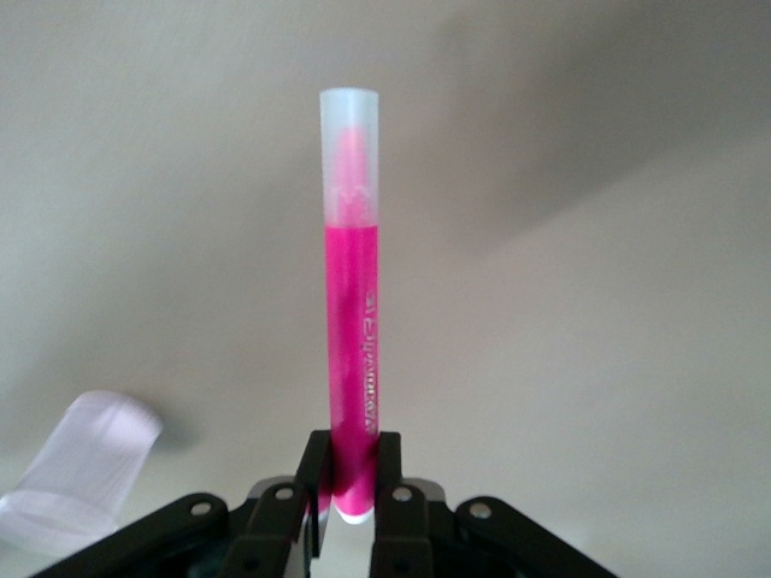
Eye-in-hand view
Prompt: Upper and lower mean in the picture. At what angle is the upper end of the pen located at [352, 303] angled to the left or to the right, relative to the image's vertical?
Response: 1° to the left

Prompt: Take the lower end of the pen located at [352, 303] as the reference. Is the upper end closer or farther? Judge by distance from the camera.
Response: closer

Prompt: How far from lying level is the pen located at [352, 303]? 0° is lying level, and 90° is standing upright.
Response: 26°

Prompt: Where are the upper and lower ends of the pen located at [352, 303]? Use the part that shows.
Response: [349, 88] and [355, 523]

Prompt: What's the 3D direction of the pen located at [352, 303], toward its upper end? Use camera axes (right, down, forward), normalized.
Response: (0.00, -0.97, -0.24)

